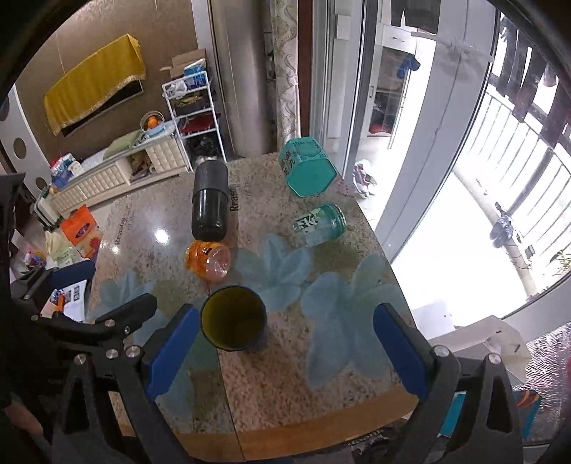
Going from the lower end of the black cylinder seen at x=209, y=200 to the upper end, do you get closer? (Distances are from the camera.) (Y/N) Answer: N
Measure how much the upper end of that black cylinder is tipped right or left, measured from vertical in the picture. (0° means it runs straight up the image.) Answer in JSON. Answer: {"direction": "none", "degrees": 0}
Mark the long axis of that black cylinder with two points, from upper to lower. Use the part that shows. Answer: x=211, y=160 and x=210, y=241
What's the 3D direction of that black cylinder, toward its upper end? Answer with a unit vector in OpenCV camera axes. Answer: [-0.18, -0.88, 0.44]
